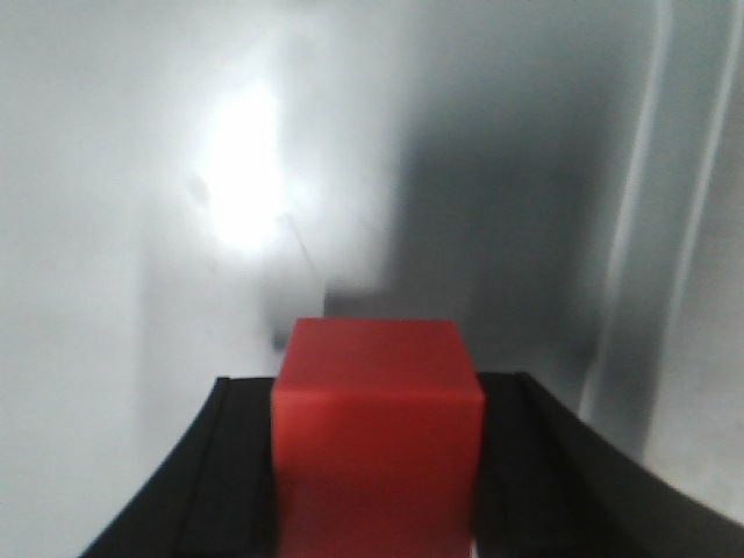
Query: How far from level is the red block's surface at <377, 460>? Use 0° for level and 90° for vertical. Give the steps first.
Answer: Normal (right, down, forward): x=-0.01, y=0.26, z=-0.96
Up: x=-0.05, y=0.26, z=-0.96
Result: 3°
